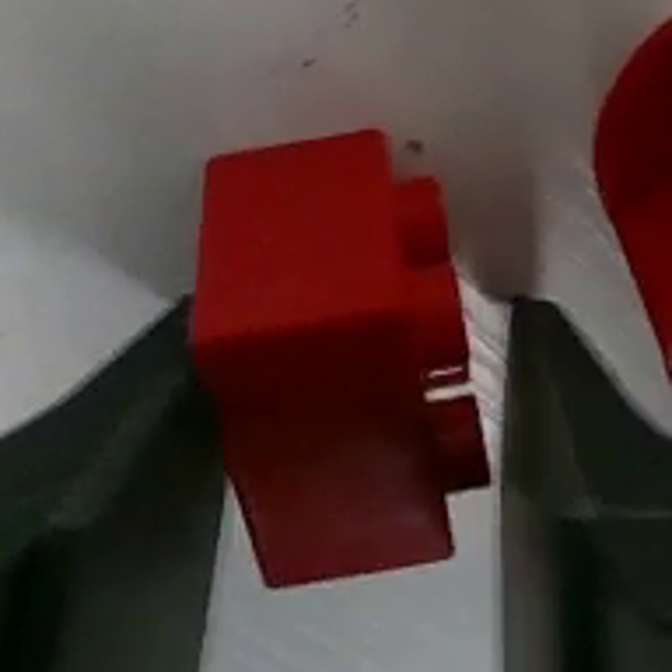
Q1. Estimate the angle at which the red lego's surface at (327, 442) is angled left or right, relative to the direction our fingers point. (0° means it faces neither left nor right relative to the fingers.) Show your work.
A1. Normal (right, down, forward): (0.01, 0.69, -0.73)
Fingers: (0.03, -0.84, 0.54)
Result: 3 degrees right

